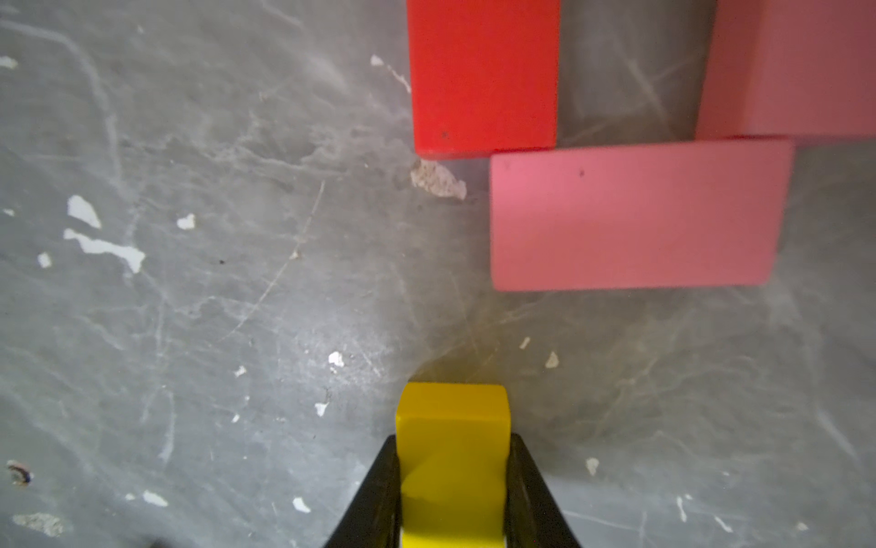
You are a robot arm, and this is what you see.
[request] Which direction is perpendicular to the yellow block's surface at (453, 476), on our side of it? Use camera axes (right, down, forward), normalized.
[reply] (-0.07, 0.12, -0.99)
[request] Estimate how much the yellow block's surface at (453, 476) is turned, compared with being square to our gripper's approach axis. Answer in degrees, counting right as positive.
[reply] -2
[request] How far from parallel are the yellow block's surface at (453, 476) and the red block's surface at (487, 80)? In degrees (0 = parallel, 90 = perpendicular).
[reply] 8 degrees.
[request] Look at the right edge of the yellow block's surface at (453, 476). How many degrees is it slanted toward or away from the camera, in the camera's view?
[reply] 2 degrees toward.
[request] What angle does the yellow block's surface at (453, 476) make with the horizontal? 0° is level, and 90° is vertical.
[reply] 7 degrees.
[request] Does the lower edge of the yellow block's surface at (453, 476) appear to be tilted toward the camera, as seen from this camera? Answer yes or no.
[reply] No.
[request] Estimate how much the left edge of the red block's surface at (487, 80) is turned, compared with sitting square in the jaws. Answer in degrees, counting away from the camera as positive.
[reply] 3
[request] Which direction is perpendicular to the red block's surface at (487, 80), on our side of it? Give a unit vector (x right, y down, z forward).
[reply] (-0.08, 0.26, -0.96)
